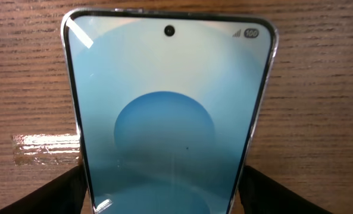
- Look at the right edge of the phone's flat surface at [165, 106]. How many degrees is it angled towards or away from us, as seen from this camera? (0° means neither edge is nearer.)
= 1 degree away.
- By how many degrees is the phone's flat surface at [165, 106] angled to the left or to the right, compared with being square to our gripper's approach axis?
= 1 degree right.
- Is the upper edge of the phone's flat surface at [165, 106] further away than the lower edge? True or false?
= False.
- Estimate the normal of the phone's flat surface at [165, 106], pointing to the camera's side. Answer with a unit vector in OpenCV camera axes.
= x=0.07, y=0.40, z=-0.92
